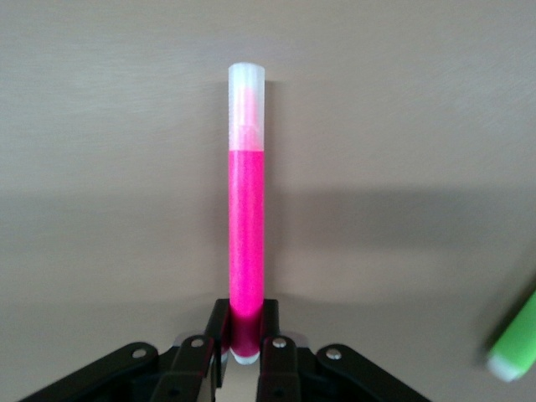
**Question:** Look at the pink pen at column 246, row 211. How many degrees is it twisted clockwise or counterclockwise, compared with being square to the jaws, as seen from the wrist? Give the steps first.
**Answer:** Ends: upper column 246, row 63; lower column 246, row 363
Axis, lower to upper (right, down, forward): x=0.01, y=-0.99, z=-0.11
Fingers: x=0.00, y=-0.11, z=0.99
Result: 1 degree clockwise

